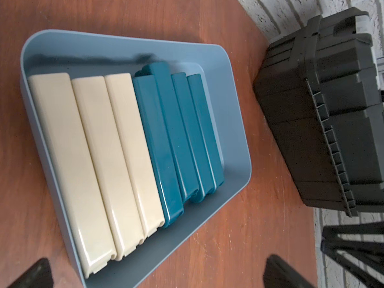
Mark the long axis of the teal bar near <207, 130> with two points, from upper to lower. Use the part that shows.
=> <193, 74> and <221, 187>
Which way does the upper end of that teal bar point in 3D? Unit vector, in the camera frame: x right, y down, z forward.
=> x=-0.26, y=-0.94, z=-0.20
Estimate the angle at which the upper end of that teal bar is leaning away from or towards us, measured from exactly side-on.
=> 10 deg towards
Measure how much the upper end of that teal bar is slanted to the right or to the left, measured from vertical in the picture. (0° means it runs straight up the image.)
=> 14 deg left
